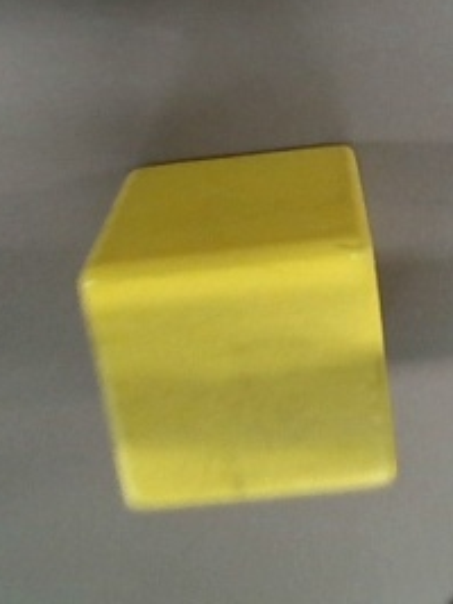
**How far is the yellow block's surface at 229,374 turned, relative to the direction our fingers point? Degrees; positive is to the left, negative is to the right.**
3

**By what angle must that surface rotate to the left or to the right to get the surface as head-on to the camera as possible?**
Turn it 6° right

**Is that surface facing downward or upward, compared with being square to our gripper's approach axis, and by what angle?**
8° down

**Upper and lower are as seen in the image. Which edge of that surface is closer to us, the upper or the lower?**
Upper

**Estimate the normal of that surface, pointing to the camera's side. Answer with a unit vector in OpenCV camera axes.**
(-0.10, 0.49, -0.86)

